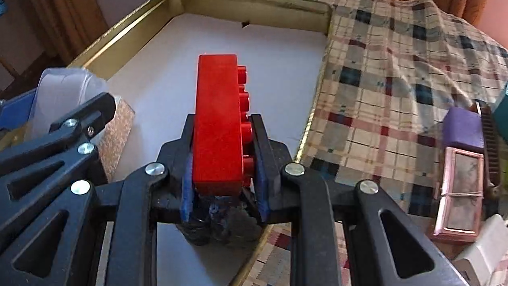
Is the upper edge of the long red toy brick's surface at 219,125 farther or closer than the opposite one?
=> Farther.
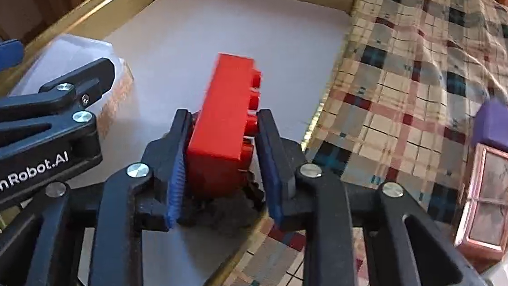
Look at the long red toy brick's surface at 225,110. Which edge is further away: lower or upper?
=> Upper.
